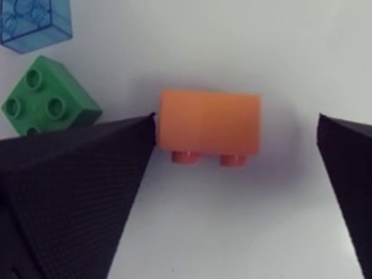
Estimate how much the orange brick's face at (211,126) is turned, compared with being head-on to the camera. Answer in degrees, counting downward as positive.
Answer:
2
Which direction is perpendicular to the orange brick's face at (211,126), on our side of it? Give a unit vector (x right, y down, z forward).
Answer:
[-0.16, 0.08, -0.98]
